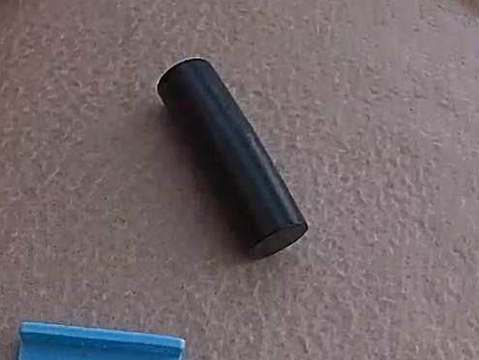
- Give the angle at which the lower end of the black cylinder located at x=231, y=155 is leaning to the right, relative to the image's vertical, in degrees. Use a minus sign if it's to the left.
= 30
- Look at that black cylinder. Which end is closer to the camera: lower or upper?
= lower
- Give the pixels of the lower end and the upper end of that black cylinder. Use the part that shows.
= x=283, y=249 and x=175, y=64
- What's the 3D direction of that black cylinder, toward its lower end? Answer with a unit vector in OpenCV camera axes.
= (0.45, 0.81, -0.38)
